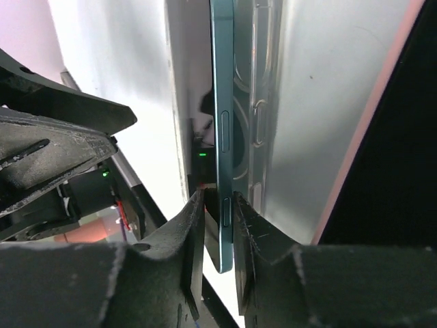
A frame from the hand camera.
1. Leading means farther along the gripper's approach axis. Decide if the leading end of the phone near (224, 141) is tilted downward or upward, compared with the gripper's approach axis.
up
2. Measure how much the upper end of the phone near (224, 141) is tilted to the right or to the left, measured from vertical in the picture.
1 degree left
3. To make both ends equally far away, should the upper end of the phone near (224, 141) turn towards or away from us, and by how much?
turn it 24 degrees away from us
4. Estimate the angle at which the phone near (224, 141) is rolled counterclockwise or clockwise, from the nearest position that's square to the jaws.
0 degrees
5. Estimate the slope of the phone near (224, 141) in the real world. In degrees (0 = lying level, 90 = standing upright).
3 degrees
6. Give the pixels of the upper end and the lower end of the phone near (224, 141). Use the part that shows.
(222, 0) and (225, 272)
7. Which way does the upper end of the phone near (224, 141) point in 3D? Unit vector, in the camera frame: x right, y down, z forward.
x=-0.02, y=-0.91, z=-0.40
